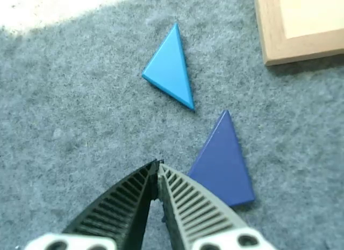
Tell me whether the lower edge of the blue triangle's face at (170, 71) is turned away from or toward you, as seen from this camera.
toward

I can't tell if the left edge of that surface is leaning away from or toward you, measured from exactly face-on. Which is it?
away

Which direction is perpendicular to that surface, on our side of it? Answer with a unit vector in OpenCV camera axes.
(-0.19, -0.08, -0.98)

